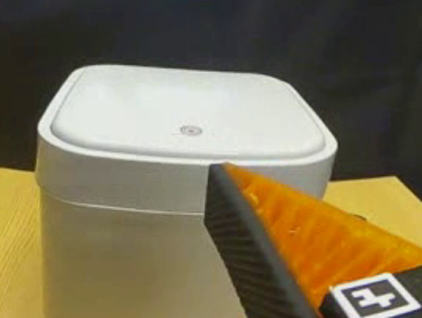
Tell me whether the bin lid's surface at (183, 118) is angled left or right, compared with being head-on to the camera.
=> Right.
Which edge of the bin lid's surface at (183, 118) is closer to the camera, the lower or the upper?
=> Lower.
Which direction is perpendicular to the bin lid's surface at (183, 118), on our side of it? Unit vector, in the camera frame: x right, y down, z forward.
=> x=0.12, y=-0.88, z=-0.46
